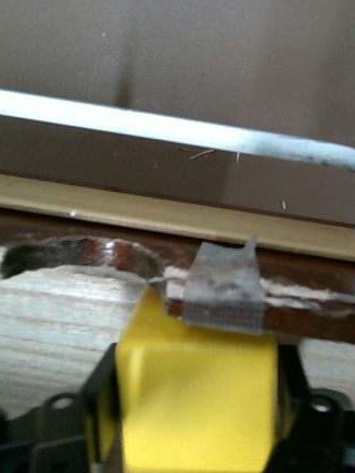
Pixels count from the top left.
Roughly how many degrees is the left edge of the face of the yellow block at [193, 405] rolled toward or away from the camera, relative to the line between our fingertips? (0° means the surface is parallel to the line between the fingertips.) 1 degree away from the camera
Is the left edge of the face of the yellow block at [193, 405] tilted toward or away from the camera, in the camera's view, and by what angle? 6 degrees away from the camera
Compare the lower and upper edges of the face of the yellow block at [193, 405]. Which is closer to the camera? The upper edge
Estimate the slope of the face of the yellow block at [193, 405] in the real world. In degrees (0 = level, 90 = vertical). 11 degrees
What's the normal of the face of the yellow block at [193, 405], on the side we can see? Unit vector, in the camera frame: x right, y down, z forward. [-0.14, 0.17, -0.98]
